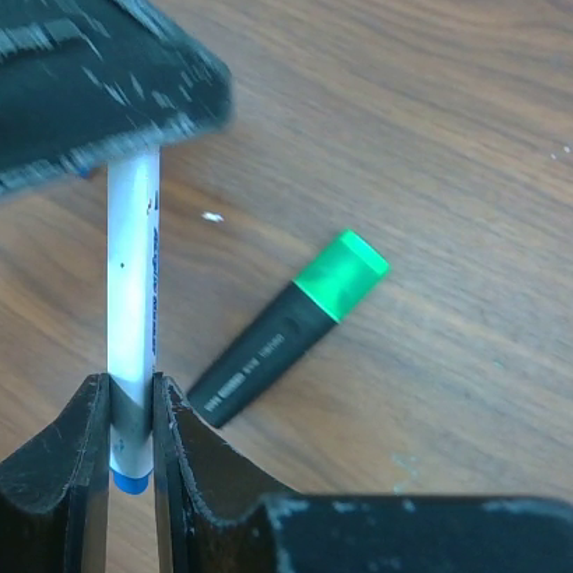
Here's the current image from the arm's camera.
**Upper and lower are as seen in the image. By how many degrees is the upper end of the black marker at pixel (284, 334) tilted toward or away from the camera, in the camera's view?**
toward by 6°

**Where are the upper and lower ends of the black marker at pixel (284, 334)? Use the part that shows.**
(370, 246) and (202, 416)

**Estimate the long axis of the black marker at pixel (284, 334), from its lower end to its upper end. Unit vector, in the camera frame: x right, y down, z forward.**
[0.68, -0.73, -0.04]

